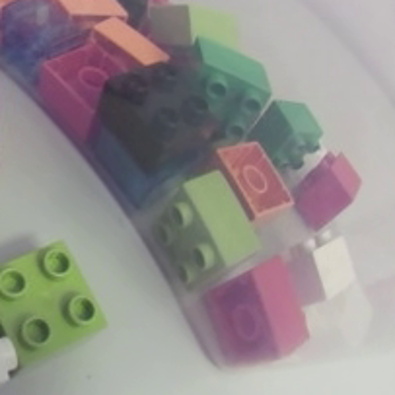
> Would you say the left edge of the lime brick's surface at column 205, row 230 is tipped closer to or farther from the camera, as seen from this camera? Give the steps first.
Normal (right, down, forward): (-0.66, 0.39, -0.64)
Result: Farther from the camera.
